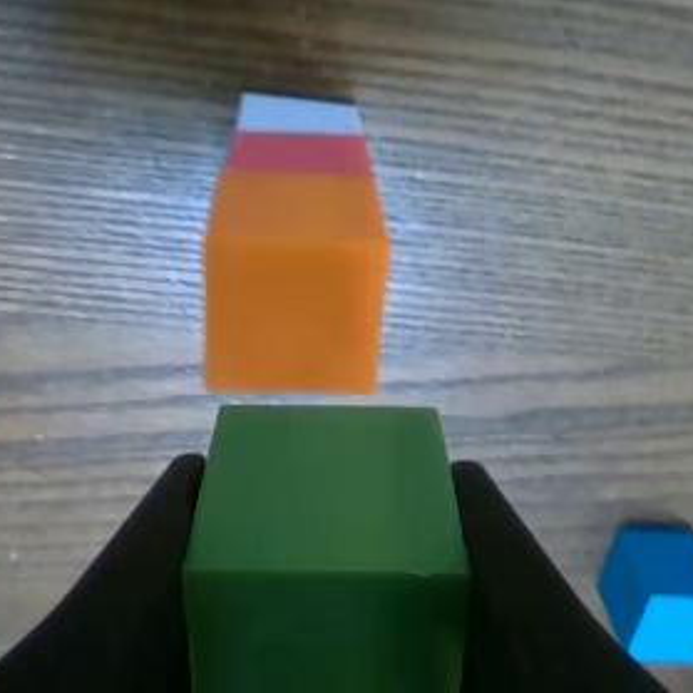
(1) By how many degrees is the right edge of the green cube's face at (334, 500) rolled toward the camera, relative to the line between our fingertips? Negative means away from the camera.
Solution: 0
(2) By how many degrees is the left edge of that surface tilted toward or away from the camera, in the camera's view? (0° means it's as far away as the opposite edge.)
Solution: Toward the camera by 2°.
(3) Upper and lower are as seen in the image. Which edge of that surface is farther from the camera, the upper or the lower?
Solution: The upper edge.
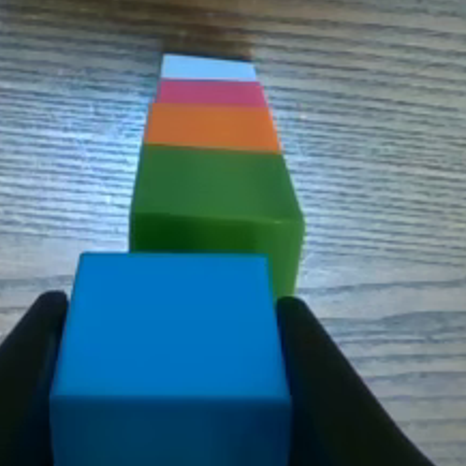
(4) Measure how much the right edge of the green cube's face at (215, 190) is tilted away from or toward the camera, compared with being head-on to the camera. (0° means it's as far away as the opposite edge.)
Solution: Away from the camera by 6°.
